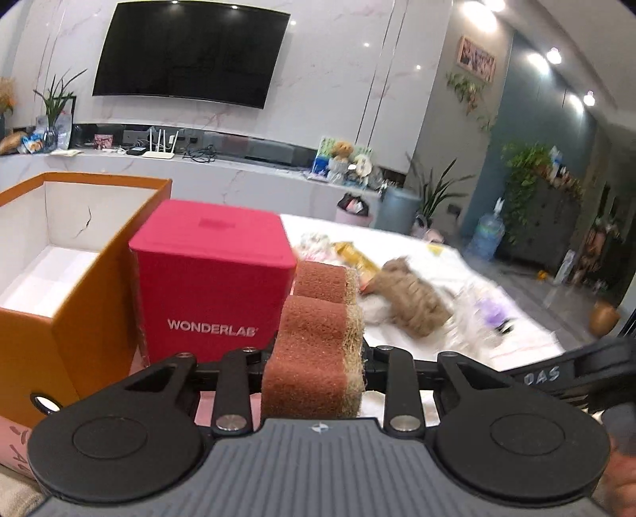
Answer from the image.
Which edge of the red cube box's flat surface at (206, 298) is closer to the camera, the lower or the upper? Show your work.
Normal (right, down, forward): (0.23, 0.46, -0.86)
Result: Upper.

